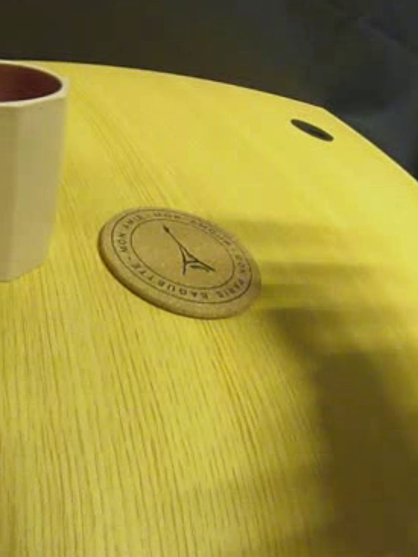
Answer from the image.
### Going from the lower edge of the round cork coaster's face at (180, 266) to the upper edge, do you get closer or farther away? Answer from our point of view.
farther away

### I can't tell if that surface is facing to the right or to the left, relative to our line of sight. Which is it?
right

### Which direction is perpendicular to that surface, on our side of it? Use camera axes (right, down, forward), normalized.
[0.38, -0.68, -0.63]

